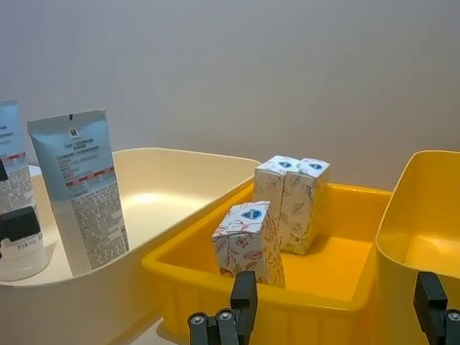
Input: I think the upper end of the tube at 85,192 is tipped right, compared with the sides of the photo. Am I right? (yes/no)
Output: no
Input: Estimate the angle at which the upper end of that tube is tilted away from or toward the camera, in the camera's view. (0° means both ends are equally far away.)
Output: toward the camera by 7°
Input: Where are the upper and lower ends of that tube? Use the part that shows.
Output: 67,112 and 103,268
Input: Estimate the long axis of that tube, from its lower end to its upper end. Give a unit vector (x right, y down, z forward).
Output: (-0.13, -0.98, -0.12)
